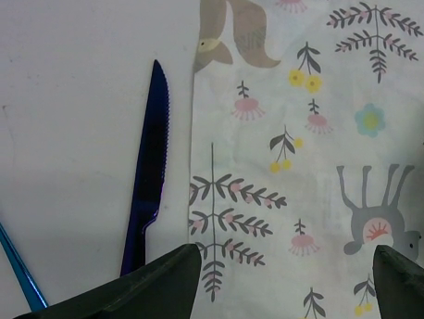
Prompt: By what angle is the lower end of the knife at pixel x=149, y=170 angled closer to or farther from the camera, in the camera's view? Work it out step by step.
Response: Ends: lower x=134, y=275; upper x=166, y=63
Axis, upper to lower (right, down, forward): [-0.16, 0.98, -0.13]
Result: 4° closer

